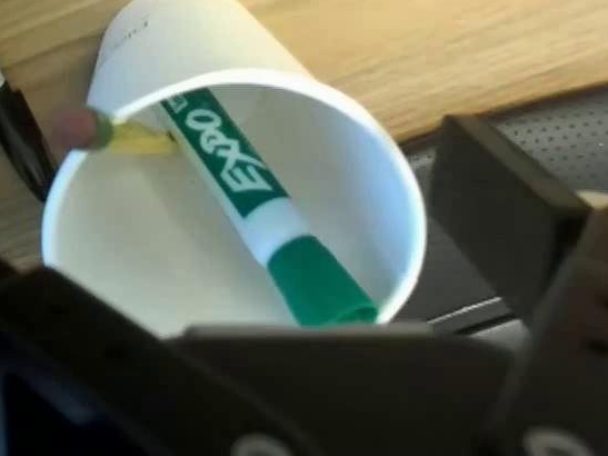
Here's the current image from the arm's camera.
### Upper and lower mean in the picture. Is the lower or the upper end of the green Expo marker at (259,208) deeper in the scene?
Upper.

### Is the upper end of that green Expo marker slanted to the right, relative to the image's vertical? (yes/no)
No.

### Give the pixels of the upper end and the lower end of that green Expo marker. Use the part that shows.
(176,91) and (350,337)

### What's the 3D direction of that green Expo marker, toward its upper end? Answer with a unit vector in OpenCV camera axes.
(-0.52, -0.73, 0.45)

